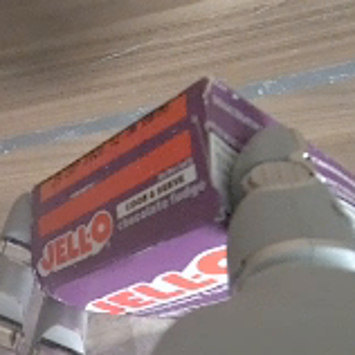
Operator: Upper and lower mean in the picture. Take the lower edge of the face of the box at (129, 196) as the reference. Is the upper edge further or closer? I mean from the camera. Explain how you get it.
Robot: Normal (right, down, forward): [-0.57, -0.35, -0.74]
Result: further
